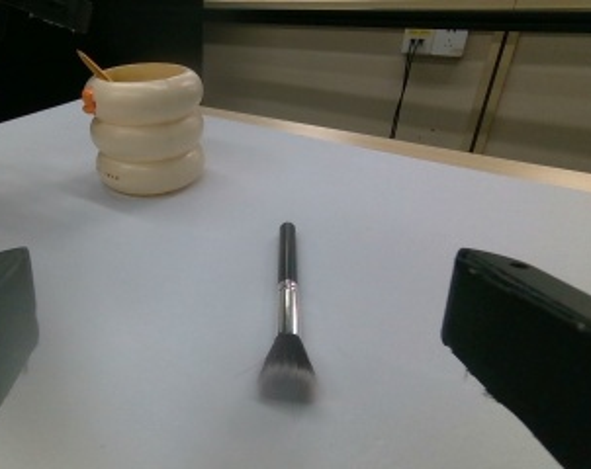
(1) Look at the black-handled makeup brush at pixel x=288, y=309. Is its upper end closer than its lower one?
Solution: no
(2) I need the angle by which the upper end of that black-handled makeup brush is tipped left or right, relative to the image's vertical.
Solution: 0 degrees
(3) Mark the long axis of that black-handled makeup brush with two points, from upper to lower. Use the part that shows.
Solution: x=288, y=223 and x=288, y=400
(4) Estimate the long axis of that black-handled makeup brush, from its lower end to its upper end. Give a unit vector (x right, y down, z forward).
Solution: (-0.02, -0.49, 0.87)
